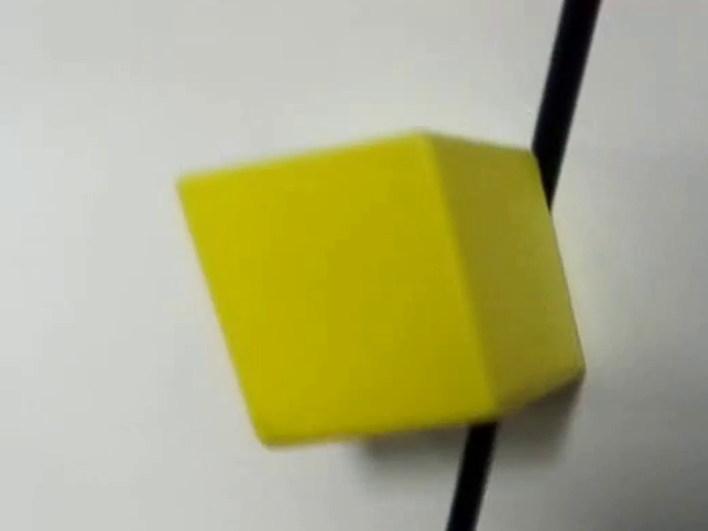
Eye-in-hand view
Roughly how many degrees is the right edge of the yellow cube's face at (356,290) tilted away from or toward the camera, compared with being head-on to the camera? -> toward by 29 degrees
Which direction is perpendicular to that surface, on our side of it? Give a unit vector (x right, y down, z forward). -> x=-0.48, y=0.07, z=-0.87
